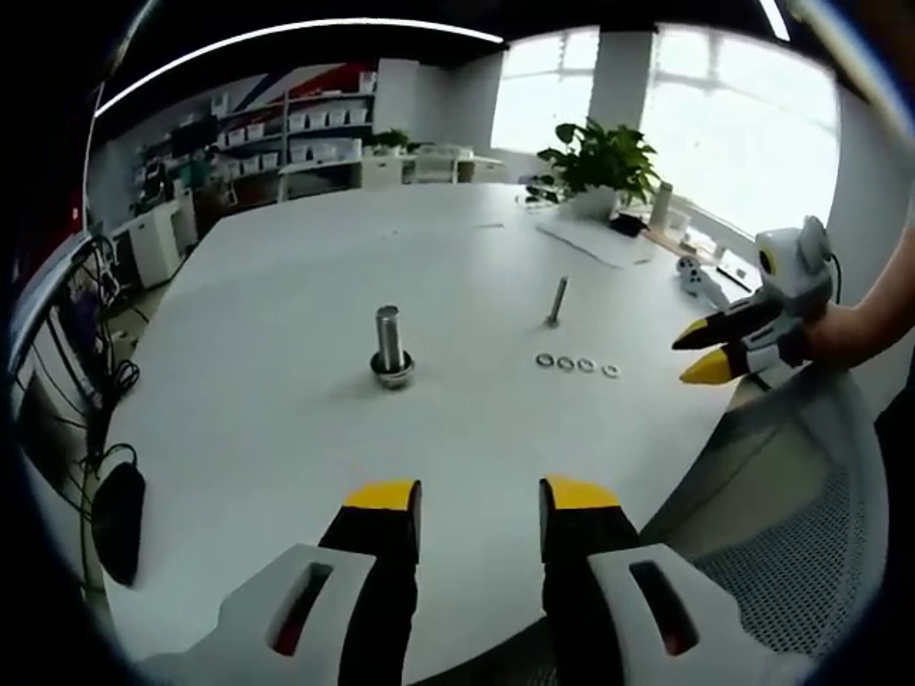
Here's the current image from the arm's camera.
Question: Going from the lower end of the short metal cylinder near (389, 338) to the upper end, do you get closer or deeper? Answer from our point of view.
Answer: closer

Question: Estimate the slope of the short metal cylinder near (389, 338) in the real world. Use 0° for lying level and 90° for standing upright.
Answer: 86°

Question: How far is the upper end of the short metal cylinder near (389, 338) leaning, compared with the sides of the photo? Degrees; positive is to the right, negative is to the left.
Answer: -6

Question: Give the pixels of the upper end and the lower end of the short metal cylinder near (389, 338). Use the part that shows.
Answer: (385, 305) and (392, 371)

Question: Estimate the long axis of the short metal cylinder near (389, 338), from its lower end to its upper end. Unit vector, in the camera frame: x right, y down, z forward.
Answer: (0.04, -0.82, -0.57)

